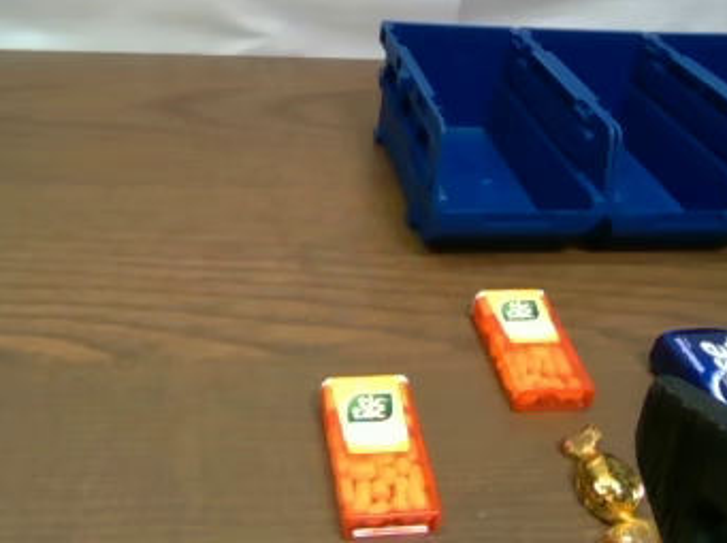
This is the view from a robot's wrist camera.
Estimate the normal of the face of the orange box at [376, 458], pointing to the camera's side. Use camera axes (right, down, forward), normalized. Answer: x=0.12, y=-0.72, z=-0.69
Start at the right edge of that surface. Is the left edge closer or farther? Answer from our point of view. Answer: Closer.
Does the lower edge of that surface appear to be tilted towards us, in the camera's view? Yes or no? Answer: Yes.
